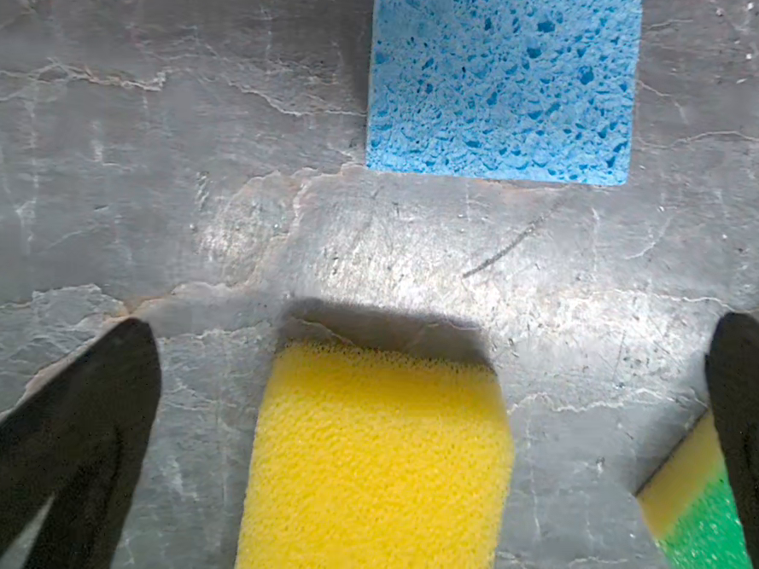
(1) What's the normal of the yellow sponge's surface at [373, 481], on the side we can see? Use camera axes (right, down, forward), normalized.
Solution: [0.01, 0.42, -0.91]
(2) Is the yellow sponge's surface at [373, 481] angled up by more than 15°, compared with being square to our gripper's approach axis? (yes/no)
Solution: yes
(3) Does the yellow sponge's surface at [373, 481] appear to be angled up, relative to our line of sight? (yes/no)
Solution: no
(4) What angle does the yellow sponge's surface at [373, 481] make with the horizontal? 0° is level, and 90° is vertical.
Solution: 3°
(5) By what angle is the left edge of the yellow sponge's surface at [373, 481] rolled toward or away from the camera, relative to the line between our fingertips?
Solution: 5° toward
